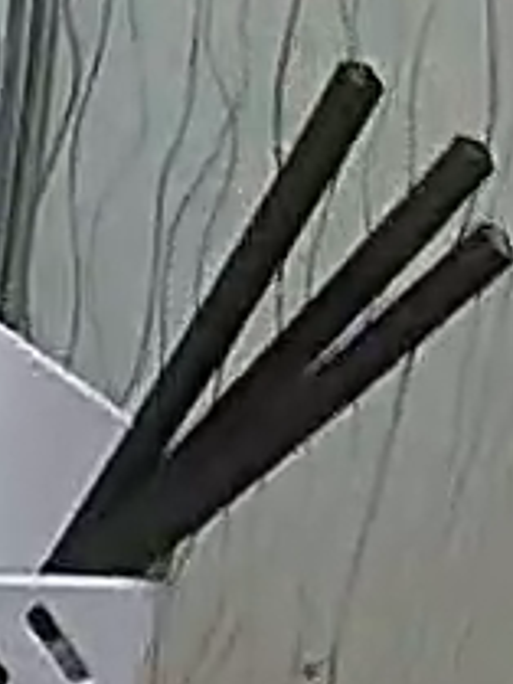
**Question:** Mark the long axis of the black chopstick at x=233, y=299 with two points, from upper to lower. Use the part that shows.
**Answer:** x=369, y=65 and x=89, y=531

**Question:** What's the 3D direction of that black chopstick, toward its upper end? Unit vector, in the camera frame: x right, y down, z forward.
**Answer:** x=0.50, y=-0.75, z=-0.44

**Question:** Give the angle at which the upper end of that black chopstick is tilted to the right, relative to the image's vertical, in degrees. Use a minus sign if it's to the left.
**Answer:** 31

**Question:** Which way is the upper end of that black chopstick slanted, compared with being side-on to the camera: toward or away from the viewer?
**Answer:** toward

